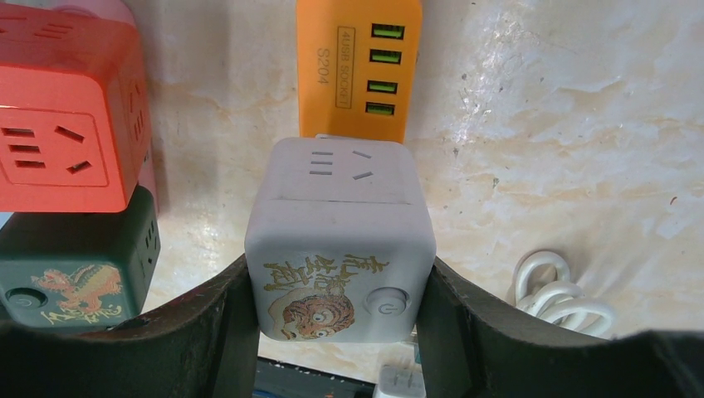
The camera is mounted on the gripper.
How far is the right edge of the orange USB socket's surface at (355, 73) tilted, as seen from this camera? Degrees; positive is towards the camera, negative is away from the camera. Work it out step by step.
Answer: Normal (right, down, forward): [-0.10, 0.59, -0.80]
Result: 6
